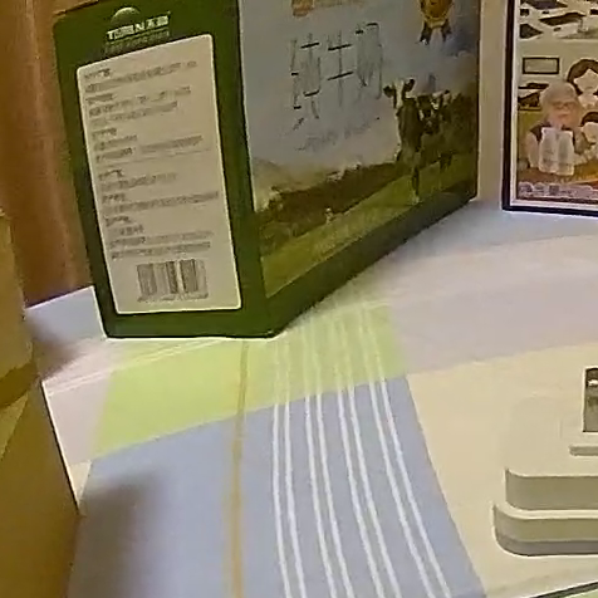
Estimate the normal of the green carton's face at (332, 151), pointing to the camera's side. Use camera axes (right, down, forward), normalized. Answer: (0.83, 0.04, -0.55)
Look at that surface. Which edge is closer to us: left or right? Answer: The left edge
